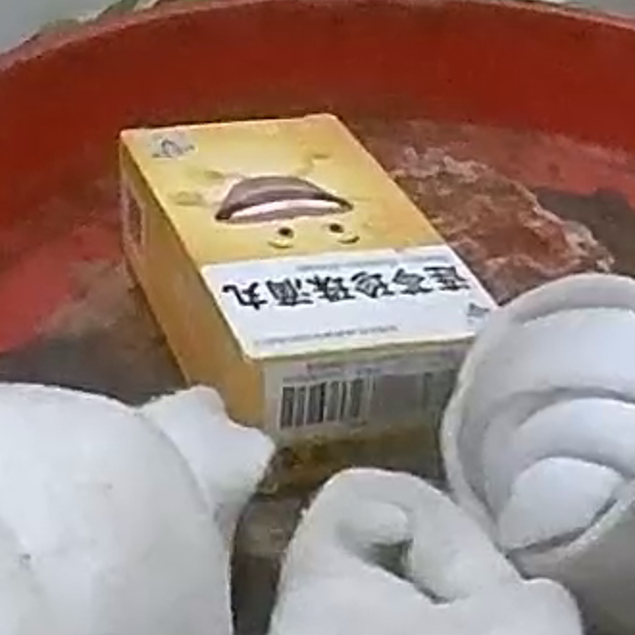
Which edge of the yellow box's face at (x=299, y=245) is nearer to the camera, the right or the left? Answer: Left.
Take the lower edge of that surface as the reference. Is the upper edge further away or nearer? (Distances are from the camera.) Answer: Further away.
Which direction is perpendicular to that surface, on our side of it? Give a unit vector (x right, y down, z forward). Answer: [0.10, -0.82, -0.56]
